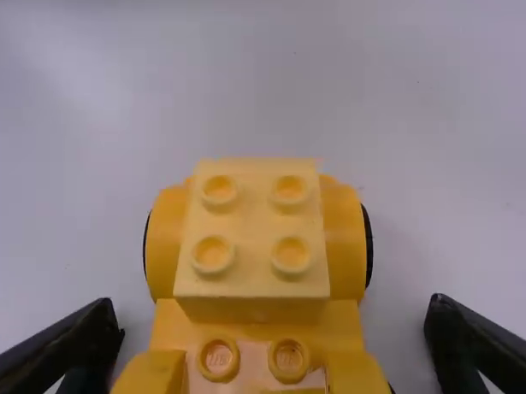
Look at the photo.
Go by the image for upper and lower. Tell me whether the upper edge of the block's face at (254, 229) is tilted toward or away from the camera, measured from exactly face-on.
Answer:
Away
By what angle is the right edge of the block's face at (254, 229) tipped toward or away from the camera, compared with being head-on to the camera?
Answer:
Toward by 5°
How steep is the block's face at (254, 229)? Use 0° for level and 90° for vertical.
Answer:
1°
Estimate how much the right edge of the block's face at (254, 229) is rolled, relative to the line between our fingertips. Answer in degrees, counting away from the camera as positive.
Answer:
-1
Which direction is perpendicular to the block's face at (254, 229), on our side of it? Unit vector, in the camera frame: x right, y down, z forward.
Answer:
[-0.05, -0.55, -0.83]
